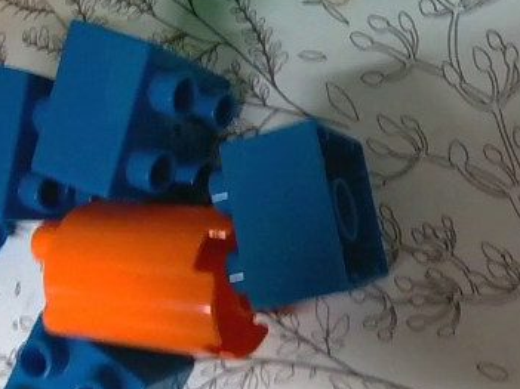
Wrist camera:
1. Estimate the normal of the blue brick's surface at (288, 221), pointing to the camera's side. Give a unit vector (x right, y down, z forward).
x=-0.39, y=-0.07, z=-0.92
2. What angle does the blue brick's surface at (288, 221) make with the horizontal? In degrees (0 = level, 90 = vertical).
3 deg
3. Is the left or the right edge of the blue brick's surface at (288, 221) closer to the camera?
Right
